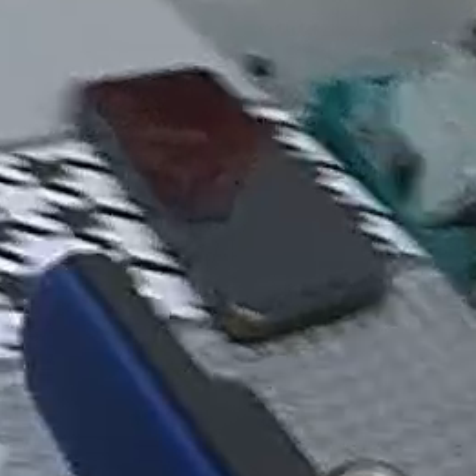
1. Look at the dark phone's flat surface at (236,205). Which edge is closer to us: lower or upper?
lower
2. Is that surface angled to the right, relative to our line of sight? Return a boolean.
true
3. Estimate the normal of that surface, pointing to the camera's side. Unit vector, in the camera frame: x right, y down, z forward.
(0.19, -0.79, -0.59)
